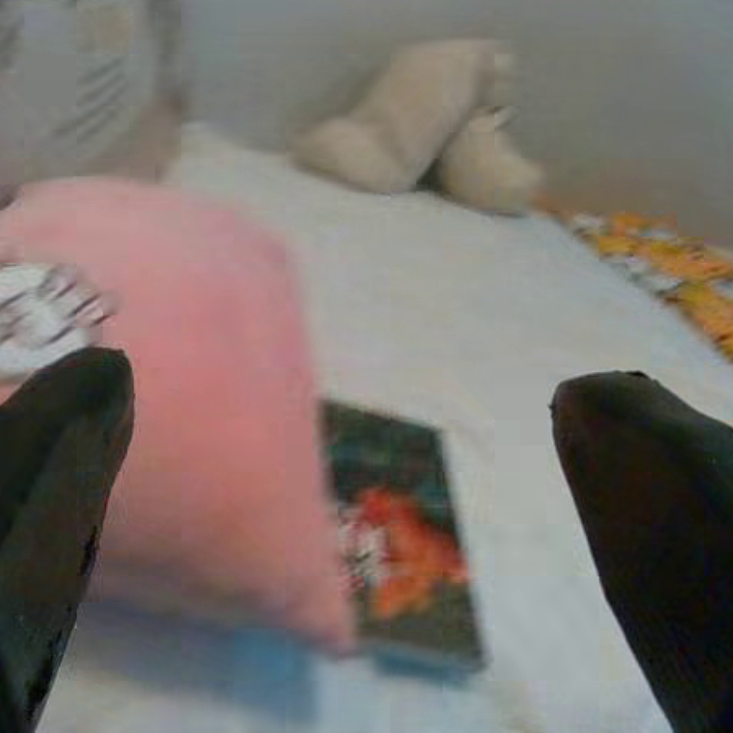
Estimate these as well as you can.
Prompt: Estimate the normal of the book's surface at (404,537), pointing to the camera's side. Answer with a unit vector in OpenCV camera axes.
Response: [0.33, -0.81, -0.49]

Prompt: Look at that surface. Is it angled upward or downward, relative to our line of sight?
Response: up

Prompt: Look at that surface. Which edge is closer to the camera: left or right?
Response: left

